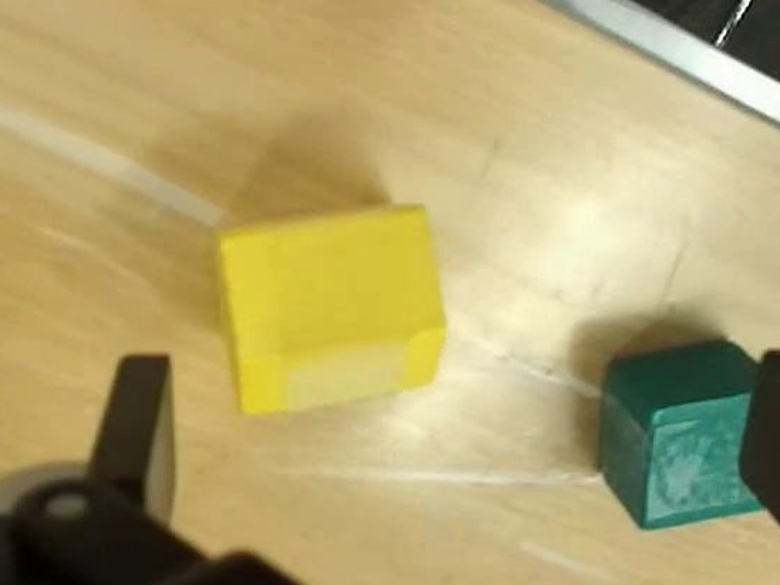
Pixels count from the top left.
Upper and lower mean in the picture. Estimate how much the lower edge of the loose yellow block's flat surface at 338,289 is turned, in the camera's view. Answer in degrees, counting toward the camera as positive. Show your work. Normal (right, down, forward): (0.21, -0.09, -0.97)
Result: 6
